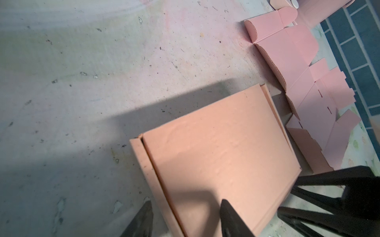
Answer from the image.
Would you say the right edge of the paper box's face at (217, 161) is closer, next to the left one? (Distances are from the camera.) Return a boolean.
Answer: false
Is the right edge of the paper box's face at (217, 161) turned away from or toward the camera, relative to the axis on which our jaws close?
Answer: away from the camera
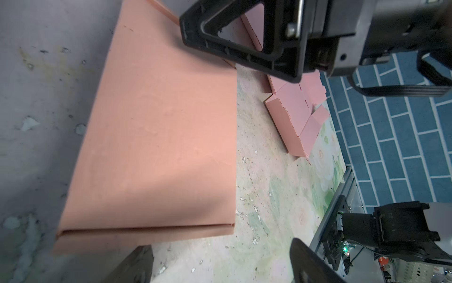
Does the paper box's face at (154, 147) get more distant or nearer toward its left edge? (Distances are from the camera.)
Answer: nearer
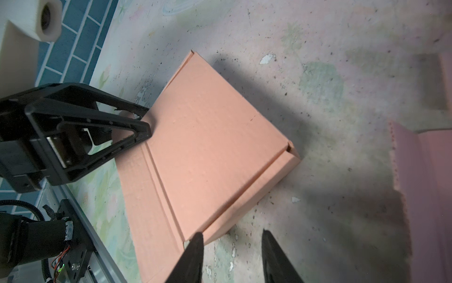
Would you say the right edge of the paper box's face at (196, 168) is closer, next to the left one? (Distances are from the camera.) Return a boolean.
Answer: true
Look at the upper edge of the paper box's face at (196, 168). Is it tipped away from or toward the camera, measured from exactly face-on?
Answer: away from the camera
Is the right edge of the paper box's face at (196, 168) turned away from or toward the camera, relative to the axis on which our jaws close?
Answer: toward the camera
